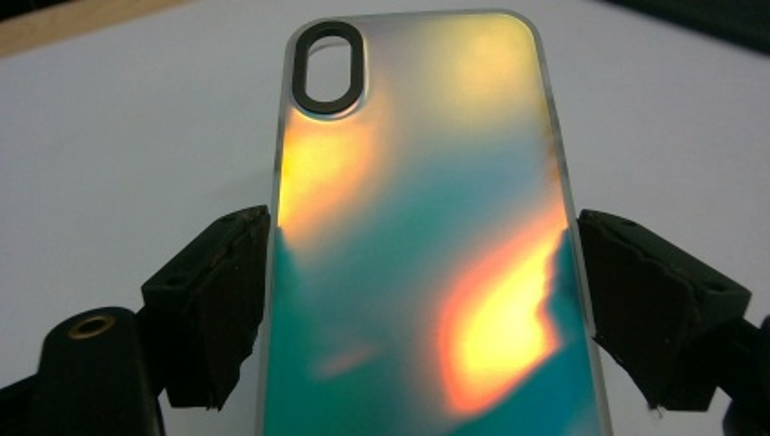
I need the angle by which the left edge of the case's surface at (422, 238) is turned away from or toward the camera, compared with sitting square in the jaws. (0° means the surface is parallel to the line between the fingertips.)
0°
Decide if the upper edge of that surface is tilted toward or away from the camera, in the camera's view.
away
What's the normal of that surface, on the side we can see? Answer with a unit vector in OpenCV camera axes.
x=0.00, y=-0.28, z=-0.96
